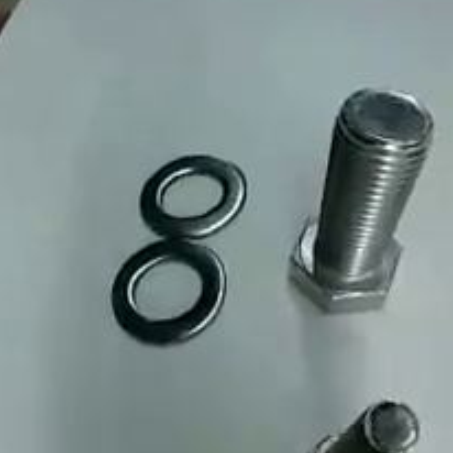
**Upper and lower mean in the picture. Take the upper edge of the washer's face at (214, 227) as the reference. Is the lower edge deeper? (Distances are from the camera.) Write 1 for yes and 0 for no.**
0

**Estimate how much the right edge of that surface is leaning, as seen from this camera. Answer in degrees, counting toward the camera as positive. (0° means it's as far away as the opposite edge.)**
8

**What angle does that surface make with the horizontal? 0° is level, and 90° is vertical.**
1 deg

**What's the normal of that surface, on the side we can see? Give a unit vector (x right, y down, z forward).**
(-0.08, -0.58, -0.81)

